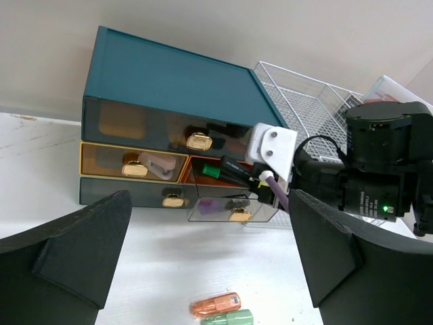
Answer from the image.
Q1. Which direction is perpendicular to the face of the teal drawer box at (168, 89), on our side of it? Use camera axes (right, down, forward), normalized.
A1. x=0.36, y=-0.69, z=-0.63

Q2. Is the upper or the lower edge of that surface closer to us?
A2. Lower.

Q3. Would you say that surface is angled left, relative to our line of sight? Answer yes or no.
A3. No.

